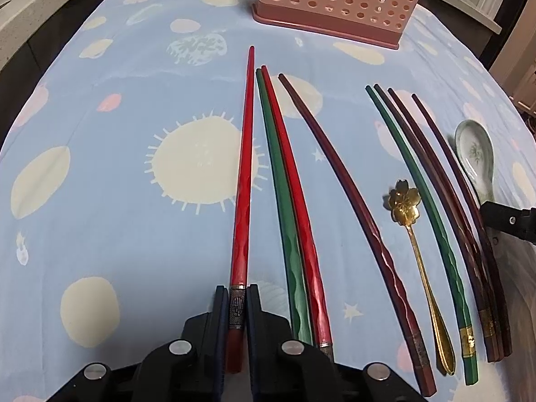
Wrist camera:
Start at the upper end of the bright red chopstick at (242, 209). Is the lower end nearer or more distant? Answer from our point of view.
nearer

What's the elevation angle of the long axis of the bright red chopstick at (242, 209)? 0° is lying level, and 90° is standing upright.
0°

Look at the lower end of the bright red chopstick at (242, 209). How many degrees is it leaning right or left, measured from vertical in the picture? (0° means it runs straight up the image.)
left by 3°

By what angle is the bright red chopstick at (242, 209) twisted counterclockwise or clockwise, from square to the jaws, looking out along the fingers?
clockwise by 5°

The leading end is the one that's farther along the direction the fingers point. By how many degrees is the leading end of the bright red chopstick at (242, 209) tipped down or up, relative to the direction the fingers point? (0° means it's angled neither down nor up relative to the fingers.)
up by 50°

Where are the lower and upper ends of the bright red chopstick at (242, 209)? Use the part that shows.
(232, 372) and (251, 46)

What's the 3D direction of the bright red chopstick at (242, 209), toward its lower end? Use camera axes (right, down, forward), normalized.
(-0.01, 0.87, -0.49)

